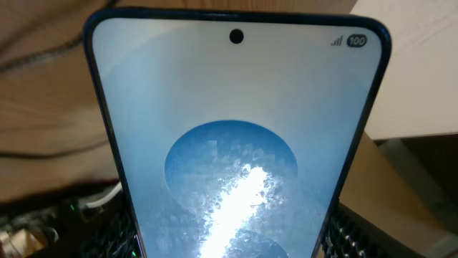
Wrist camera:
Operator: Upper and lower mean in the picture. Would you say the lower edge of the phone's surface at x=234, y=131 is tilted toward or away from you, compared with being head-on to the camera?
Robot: Away from me.
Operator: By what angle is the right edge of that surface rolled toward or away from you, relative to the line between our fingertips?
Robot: 1 degree toward me.
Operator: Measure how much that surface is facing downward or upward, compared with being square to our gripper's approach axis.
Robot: 1 degree downward.
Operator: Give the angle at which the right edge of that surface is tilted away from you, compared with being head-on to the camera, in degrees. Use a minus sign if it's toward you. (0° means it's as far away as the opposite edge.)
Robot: -1
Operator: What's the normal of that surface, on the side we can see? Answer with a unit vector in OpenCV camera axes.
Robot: x=-0.03, y=0.45, z=-0.89
